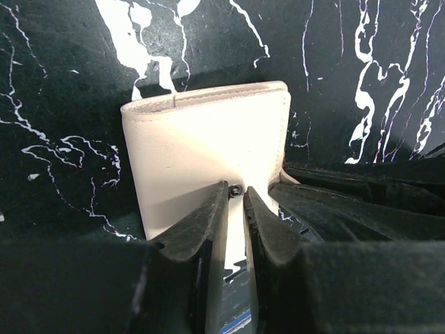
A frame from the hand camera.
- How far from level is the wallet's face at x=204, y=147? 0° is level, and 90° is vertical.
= 8°.
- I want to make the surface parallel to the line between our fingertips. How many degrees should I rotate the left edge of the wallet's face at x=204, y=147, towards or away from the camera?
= Turn it away from the camera by 25°.
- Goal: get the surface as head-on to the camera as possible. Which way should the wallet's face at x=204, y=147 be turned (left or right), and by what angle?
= Turn it left by 21°.
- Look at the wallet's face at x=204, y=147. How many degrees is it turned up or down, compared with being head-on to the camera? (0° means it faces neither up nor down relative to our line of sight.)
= Down by 30°.
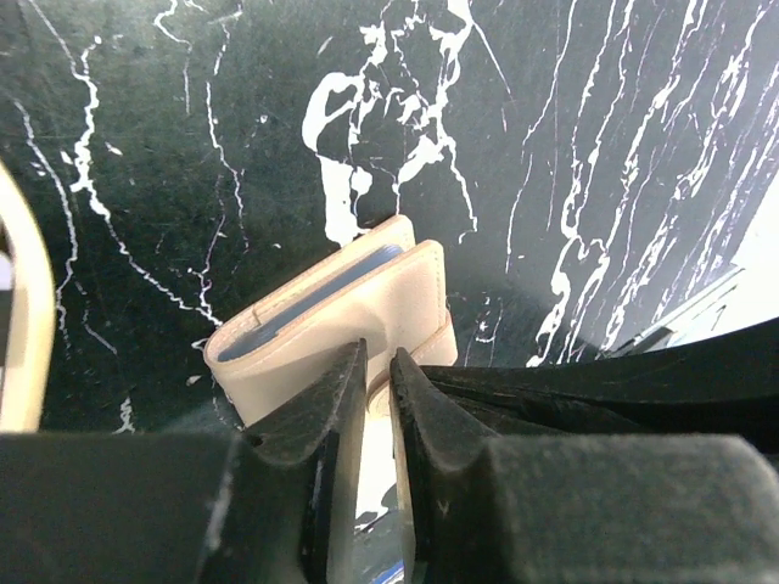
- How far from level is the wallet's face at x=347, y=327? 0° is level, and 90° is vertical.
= 1°.
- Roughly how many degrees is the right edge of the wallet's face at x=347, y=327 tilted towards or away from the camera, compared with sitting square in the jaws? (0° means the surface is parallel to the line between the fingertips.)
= Away from the camera by 38°.
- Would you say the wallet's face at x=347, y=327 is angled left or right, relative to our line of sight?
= Right.
